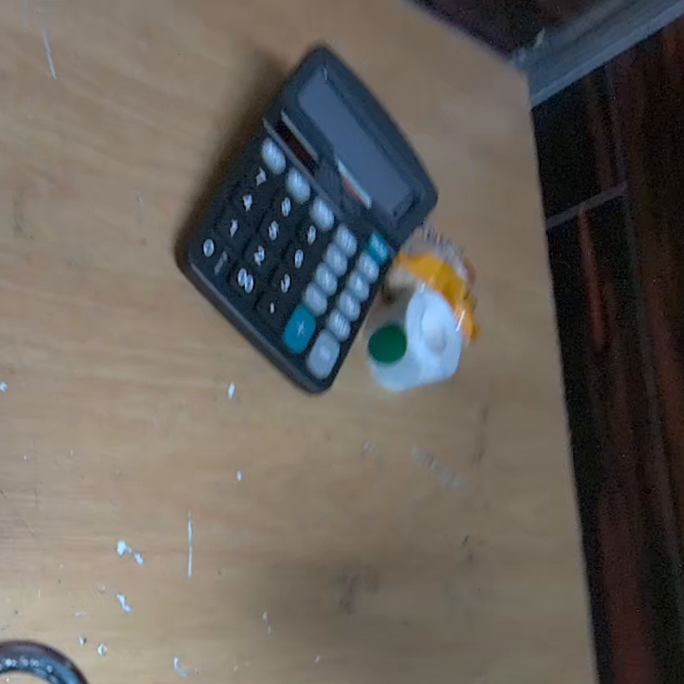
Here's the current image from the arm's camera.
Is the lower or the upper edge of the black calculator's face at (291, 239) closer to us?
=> The lower edge
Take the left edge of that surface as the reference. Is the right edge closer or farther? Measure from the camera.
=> Farther
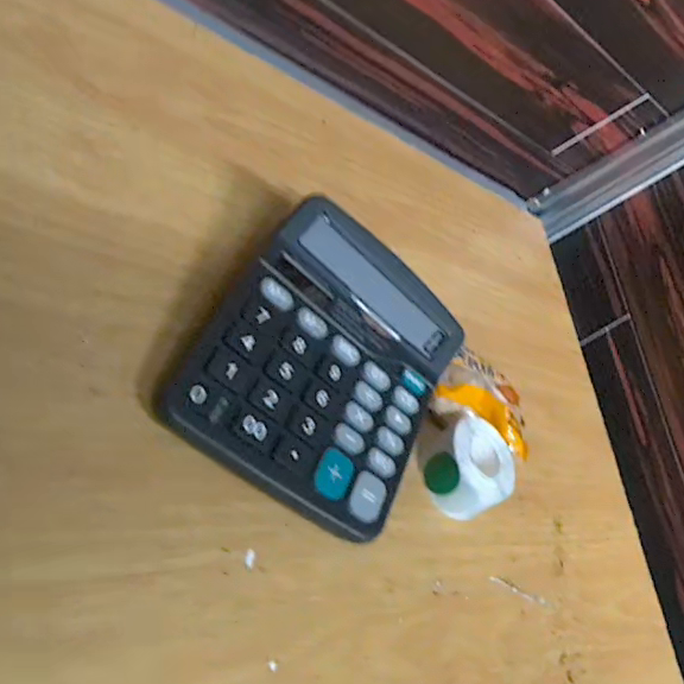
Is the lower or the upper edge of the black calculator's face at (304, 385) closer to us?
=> The lower edge
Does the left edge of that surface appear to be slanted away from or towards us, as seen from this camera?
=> Towards us
